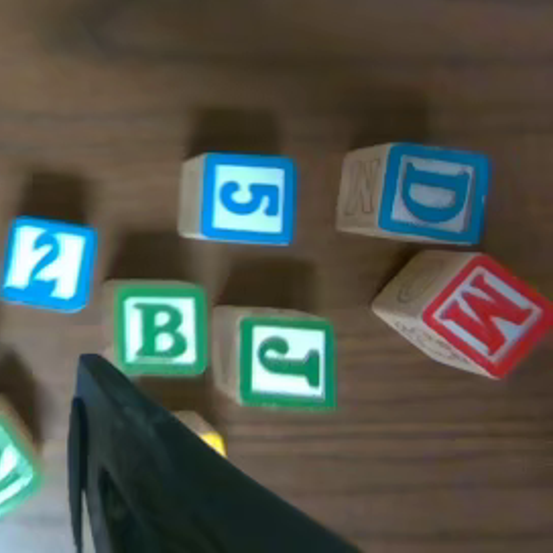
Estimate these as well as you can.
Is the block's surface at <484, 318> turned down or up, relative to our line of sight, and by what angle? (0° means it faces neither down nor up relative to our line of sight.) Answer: 5° down
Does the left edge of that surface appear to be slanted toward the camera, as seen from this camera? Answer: yes
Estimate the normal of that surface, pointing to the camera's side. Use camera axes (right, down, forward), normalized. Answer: [0.33, 0.04, -0.94]
